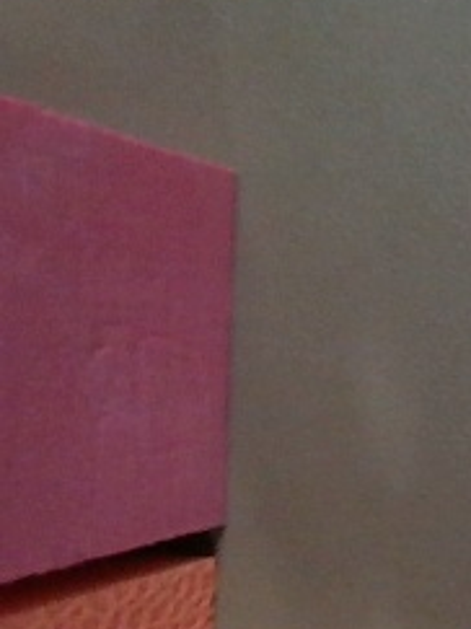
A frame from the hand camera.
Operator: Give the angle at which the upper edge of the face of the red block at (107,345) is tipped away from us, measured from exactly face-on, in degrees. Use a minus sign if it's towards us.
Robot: -4
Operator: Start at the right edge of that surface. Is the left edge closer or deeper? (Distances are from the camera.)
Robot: Closer.
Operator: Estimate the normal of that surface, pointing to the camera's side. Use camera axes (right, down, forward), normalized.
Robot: x=0.87, y=0.03, z=-0.48
